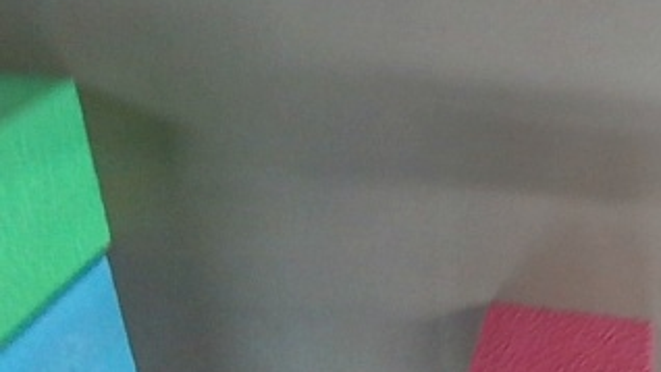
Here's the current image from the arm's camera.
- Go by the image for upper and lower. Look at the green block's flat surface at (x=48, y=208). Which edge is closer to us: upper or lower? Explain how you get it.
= Normal (right, down, forward): [0.93, 0.11, -0.34]
Result: Upper
